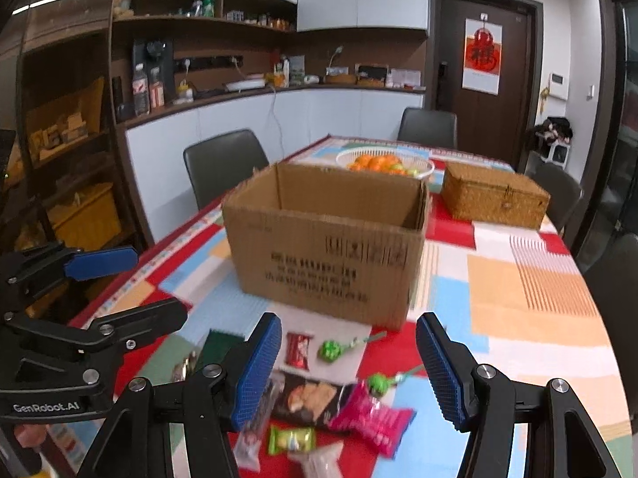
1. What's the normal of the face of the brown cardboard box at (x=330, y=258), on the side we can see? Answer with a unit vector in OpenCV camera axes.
(-0.36, 0.56, -0.75)
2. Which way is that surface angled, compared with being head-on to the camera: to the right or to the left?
left
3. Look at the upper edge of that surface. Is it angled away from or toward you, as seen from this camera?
toward
